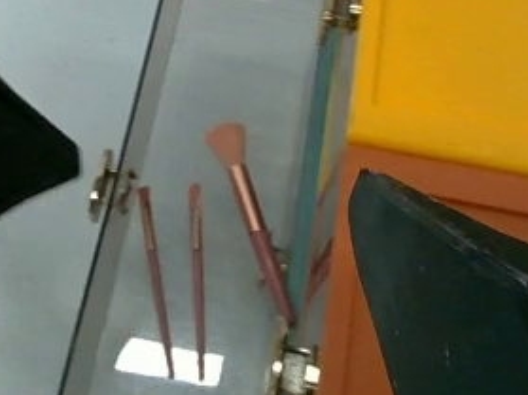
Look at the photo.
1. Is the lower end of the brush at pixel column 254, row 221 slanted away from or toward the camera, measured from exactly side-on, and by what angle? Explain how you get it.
Ends: lower column 289, row 324; upper column 221, row 123
Axis, upper to lower (right, down, forward): (0.31, 0.94, -0.16)
Result: toward by 8°
